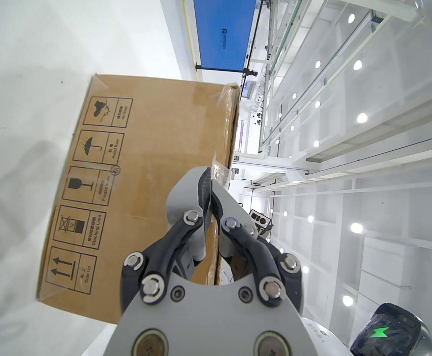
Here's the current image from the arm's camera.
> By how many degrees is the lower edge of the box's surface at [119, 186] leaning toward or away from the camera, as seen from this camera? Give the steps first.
Normal (right, down, forward): x=-0.01, y=-0.20, z=-0.98
Result: 10 deg toward the camera
